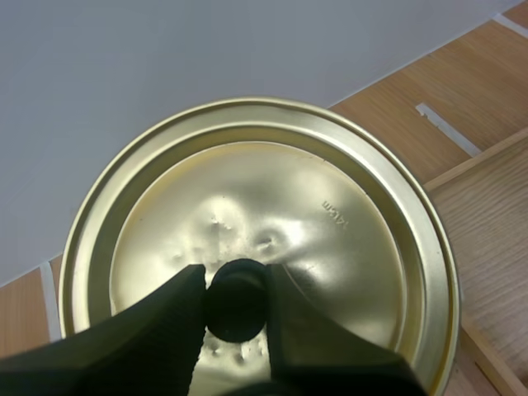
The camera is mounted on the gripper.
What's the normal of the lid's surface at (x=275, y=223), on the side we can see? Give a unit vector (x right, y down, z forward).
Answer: x=-0.10, y=-0.15, z=-0.98
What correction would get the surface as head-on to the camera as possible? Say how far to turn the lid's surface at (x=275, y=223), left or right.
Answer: Turn it 3 degrees right
